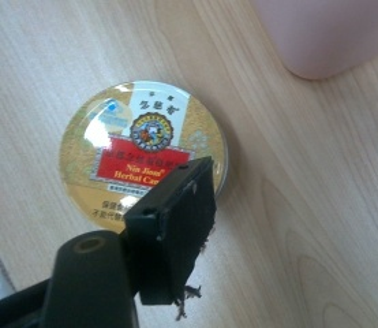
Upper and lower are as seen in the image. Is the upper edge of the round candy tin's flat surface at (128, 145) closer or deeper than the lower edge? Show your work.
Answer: Normal (right, down, forward): (-0.17, -0.08, -0.98)
Result: Deeper.
